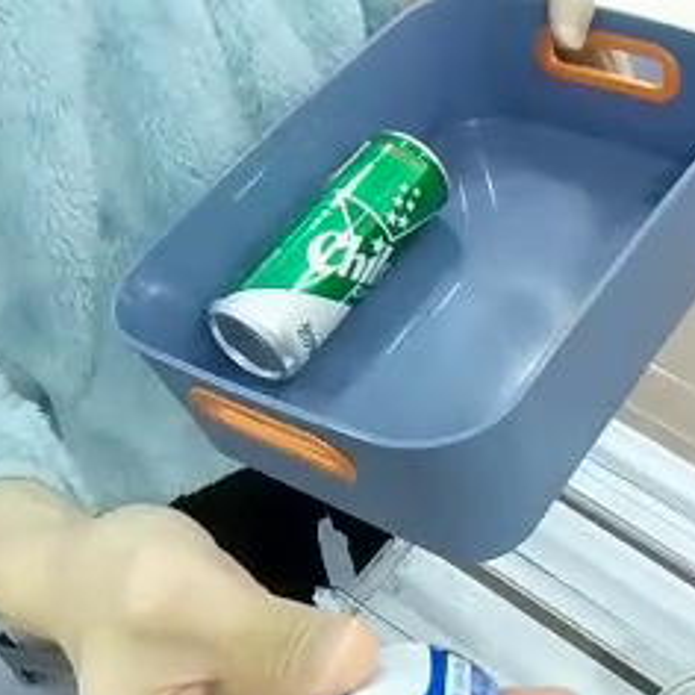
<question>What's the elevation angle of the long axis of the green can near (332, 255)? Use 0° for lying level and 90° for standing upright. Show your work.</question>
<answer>Ends: lower (239, 365); upper (428, 148)
Axis, upper to lower (right, down, forward): x=-0.57, y=0.72, z=-0.40
Up: x=-0.21, y=-0.60, z=-0.77
Result: 1 degree</answer>
